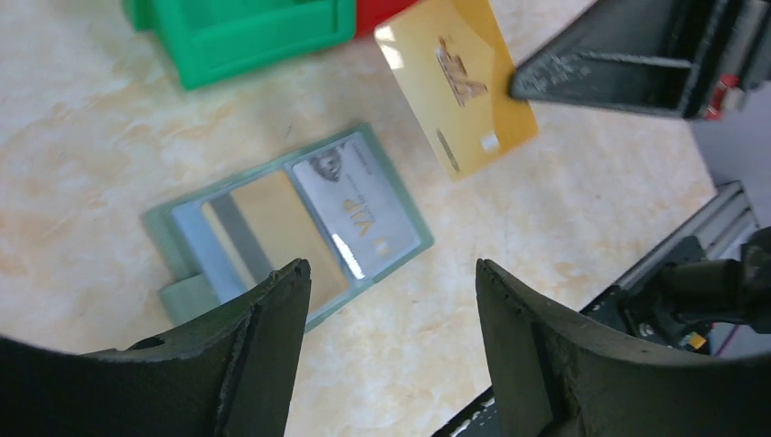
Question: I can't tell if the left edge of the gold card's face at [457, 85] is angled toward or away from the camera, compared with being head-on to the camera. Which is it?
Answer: toward

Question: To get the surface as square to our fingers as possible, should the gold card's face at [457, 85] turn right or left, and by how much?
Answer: turn it left by 8 deg

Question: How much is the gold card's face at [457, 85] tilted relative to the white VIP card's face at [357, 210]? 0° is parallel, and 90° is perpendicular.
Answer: 35 deg

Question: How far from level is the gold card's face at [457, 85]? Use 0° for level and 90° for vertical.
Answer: 33 deg

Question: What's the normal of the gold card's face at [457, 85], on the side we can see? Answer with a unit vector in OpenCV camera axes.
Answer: x=0.10, y=0.20, z=-0.98

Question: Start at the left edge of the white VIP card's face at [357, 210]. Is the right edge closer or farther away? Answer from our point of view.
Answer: farther away

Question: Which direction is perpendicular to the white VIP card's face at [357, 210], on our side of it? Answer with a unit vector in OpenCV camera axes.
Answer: x=0.49, y=-0.25, z=-0.84

